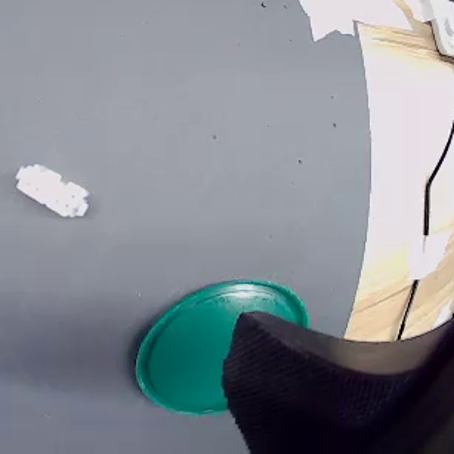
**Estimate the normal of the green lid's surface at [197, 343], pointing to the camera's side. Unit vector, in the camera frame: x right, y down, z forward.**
[0.20, 0.12, -0.97]

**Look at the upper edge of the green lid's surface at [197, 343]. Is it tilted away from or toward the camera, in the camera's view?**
toward the camera

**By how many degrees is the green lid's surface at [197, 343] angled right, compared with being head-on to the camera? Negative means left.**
8

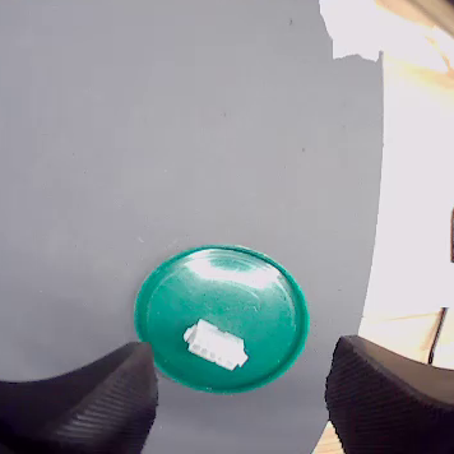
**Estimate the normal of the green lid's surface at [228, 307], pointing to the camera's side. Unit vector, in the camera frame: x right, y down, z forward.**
[0.03, -0.02, -1.00]

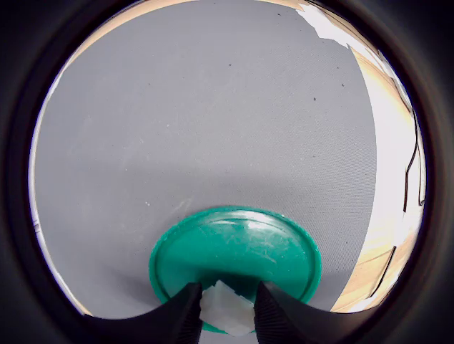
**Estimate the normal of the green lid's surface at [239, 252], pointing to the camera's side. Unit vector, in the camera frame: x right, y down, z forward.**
[-0.05, 0.03, -1.00]

